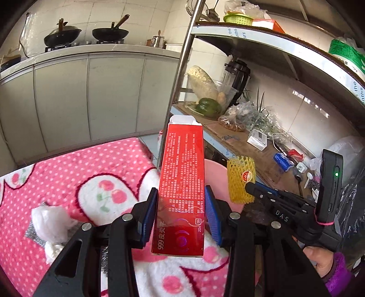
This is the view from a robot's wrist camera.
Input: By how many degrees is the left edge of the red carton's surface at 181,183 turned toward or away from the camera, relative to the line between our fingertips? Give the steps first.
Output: Normal (right, down, forward): (0.01, -0.61, -0.79)
Line between the fingertips: (1.00, 0.01, 0.02)
Result: 0 deg
